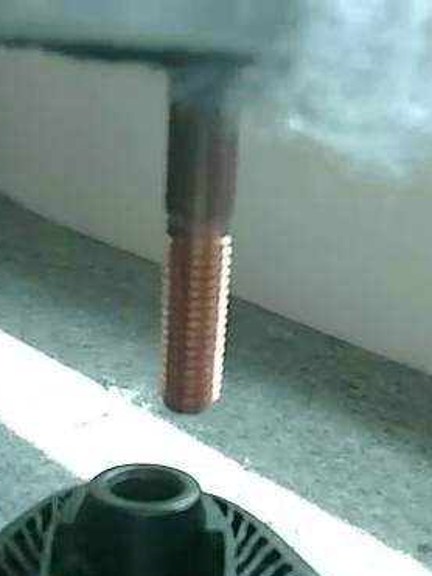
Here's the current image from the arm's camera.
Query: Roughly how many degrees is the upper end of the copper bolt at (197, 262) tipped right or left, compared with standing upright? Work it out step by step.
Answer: Ends: upper (208, 100); lower (187, 412)
Axis, lower to upper (right, down, forward): x=0.07, y=-0.97, z=-0.21
Up: x=0.14, y=-0.92, z=-0.37
Result: Left by 4 degrees.
